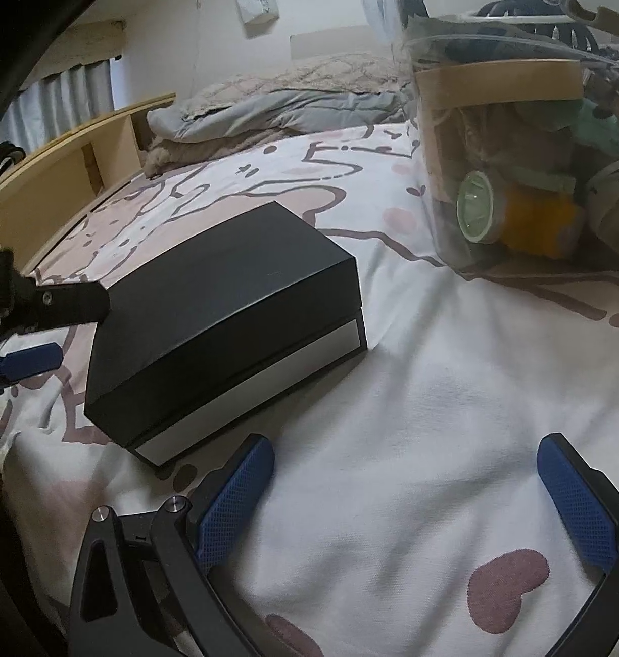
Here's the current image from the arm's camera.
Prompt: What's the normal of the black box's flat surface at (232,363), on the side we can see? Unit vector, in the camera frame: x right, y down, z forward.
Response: [0.40, 0.46, -0.79]

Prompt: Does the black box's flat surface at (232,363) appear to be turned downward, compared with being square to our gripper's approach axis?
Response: Yes.

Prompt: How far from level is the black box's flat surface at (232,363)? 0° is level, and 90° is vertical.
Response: 88 degrees.

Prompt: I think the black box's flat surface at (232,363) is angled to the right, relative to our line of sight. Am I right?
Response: Yes.

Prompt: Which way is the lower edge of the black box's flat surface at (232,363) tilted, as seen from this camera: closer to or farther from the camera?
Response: Farther.

